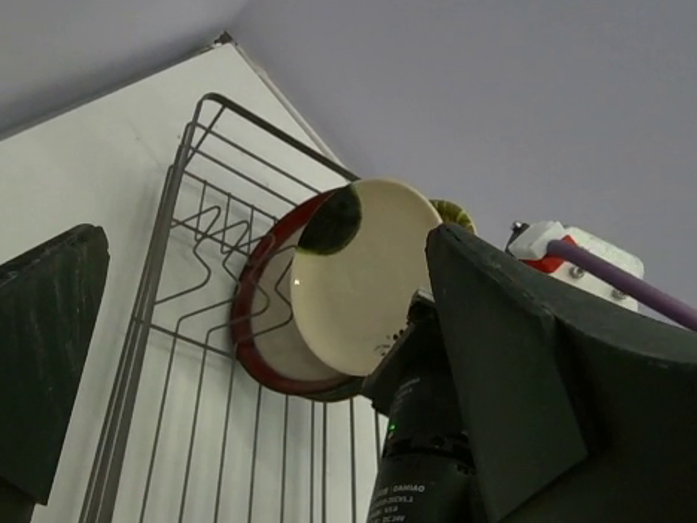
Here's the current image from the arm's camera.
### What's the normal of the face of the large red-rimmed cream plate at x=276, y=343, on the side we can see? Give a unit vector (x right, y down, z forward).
[-0.28, -0.57, -0.77]

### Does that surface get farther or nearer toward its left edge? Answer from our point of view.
farther

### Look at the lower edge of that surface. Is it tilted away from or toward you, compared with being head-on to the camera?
toward

